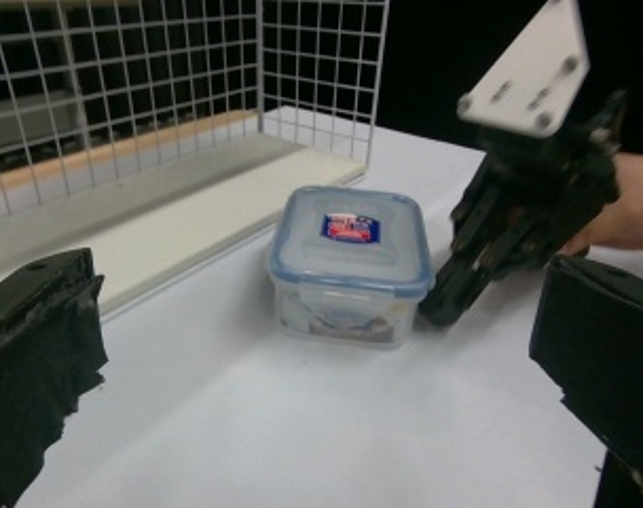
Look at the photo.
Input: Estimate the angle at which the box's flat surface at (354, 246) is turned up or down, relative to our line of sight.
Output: Up by 57 degrees
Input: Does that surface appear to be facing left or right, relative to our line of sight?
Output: Right
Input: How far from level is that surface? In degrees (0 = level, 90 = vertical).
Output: 2 degrees
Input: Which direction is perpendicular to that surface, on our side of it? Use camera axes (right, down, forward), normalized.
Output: [0.07, -0.82, -0.56]
